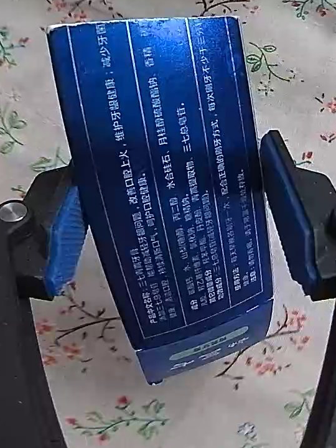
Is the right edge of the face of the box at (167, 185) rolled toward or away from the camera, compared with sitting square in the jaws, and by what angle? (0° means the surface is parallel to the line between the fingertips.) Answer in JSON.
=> {"direction": "away", "degrees": 23}
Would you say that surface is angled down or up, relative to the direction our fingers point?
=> Up.
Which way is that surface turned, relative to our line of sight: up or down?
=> Down.
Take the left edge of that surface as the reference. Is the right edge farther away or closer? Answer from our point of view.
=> Farther away.
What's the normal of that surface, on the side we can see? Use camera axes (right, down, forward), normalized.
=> x=0.36, y=0.36, z=-0.86
